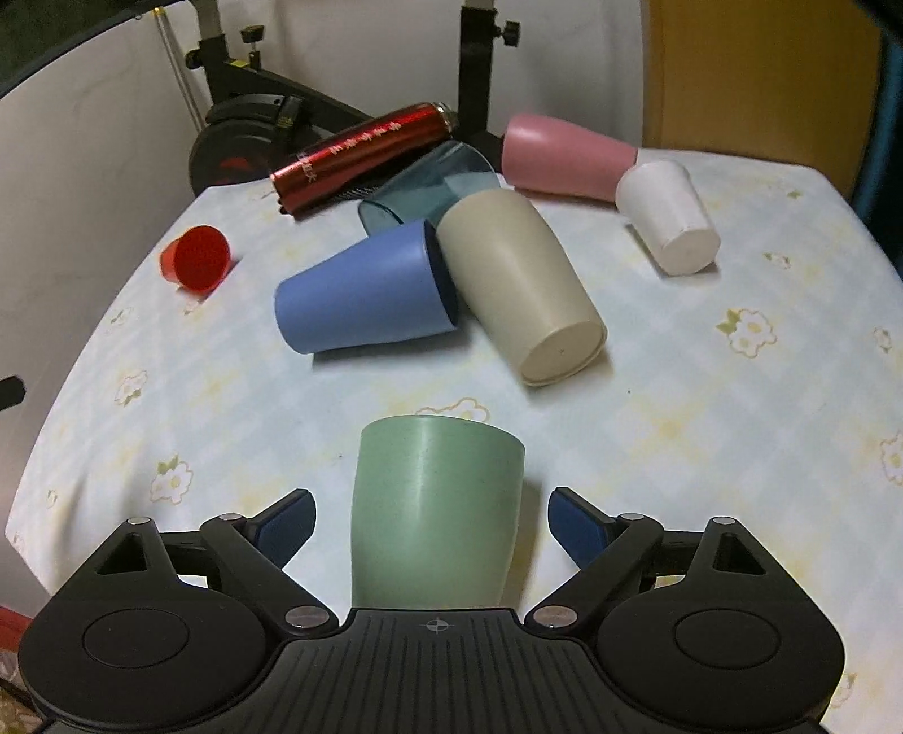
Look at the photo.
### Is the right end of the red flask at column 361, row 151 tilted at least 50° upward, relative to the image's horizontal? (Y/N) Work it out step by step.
Ends: right column 451, row 110; left column 276, row 200
Result: N

